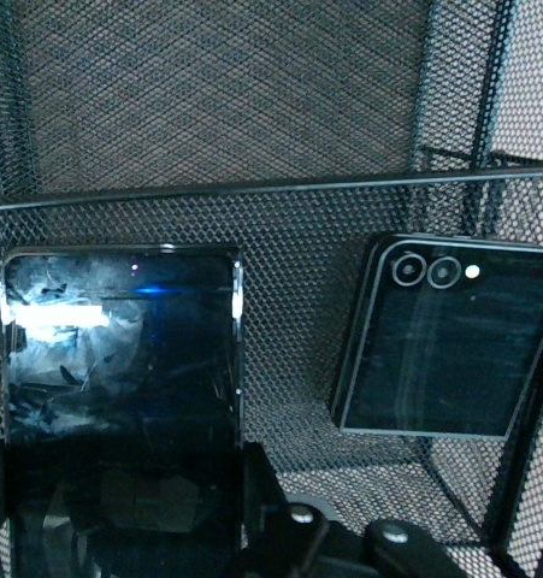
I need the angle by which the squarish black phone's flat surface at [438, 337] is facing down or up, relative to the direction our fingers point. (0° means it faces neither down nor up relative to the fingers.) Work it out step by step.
Normal (right, down, forward): x=0.19, y=0.34, z=-0.92
Fingers: x=-0.24, y=-0.11, z=0.96
Result: 13 deg down
